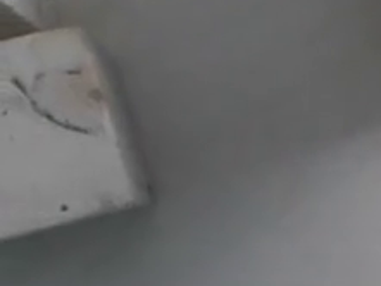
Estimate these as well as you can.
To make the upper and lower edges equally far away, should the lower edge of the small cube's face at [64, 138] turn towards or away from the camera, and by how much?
turn it 3 deg away from the camera
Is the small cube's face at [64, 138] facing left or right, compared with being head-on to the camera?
left
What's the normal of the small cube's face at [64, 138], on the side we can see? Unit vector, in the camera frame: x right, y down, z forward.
x=-0.08, y=-0.05, z=-1.00
